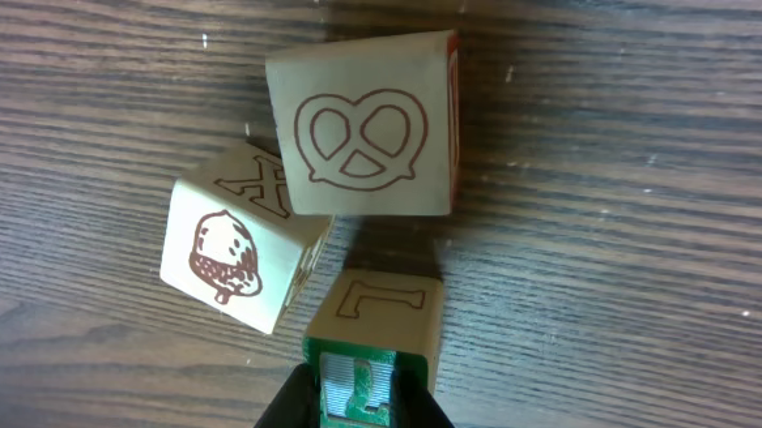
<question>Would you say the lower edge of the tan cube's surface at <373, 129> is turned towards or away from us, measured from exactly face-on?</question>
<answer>away from us</answer>
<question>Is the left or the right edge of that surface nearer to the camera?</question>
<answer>the right edge</answer>
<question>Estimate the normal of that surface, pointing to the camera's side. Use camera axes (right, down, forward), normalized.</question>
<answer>[-0.21, 0.40, -0.89]</answer>
